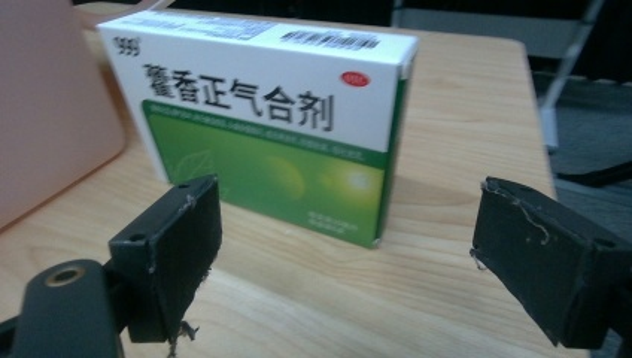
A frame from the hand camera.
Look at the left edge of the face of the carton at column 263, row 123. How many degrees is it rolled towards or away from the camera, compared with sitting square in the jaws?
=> away from the camera by 24°
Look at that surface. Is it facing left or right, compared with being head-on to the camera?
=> left
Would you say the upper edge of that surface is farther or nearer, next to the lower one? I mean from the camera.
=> nearer
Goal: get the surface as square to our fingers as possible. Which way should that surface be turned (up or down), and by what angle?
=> turn it up by 22°
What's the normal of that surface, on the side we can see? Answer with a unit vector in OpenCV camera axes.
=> (-0.40, 0.58, -0.71)
